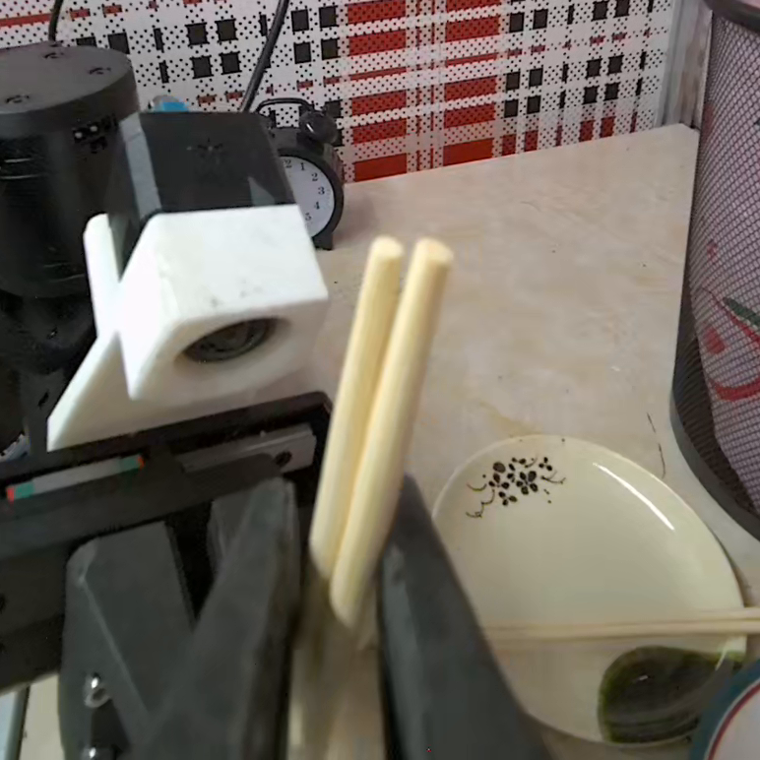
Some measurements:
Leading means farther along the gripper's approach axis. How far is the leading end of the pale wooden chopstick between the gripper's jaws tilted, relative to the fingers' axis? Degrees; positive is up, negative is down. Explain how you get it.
Ends: upper 391,237; lower 314,581
Axis, lower to upper (right, down, forward): [0.23, -0.87, -0.43]
Fingers: [-0.06, -0.69, 0.72]
Result: 73
